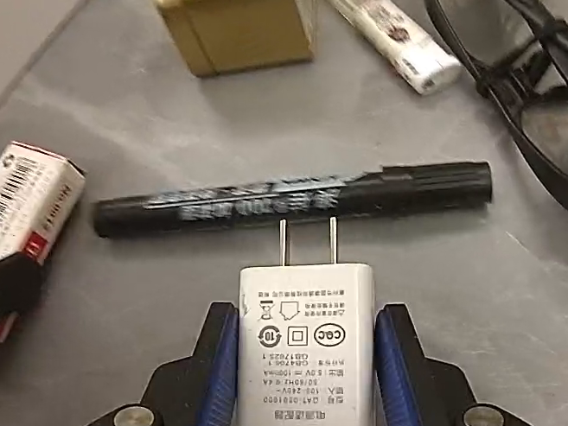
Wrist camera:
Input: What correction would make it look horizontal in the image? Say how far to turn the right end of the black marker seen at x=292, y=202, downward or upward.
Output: turn it 5 deg down
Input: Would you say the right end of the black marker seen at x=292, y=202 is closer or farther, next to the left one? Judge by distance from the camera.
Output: closer
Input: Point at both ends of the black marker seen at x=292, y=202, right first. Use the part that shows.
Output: x=492, y=183 and x=91, y=219
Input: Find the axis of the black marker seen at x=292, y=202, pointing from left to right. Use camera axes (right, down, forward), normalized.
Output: (0.97, -0.08, -0.22)
